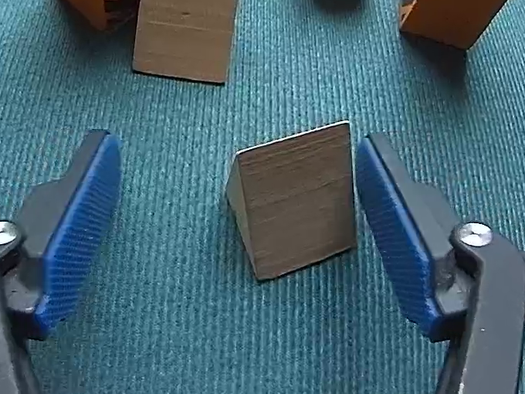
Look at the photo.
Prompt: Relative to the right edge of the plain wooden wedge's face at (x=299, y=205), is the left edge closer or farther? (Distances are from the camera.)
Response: Closer.

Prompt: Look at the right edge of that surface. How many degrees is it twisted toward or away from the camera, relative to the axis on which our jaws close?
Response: 15 degrees away.

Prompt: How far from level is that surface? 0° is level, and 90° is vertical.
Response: 42 degrees.

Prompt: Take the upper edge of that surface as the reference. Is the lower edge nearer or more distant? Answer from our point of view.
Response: More distant.

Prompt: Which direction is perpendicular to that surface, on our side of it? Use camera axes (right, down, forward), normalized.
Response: [0.33, 0.42, -0.85]

